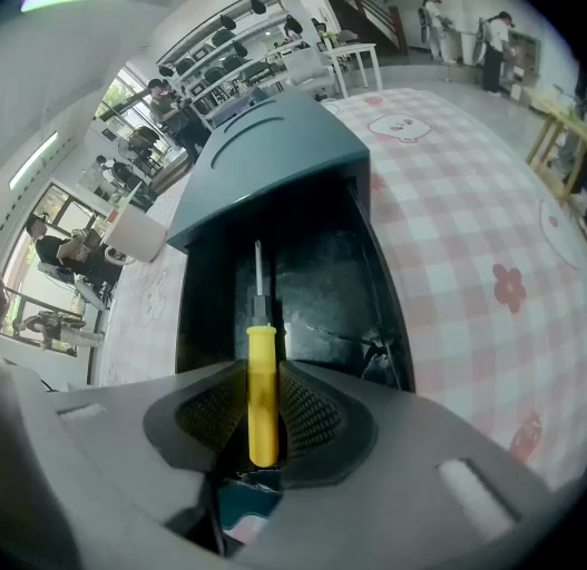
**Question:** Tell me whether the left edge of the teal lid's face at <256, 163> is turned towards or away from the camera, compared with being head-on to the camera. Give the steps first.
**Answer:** Normal (right, down, forward): (-0.32, -0.32, -0.89)
Result: Away

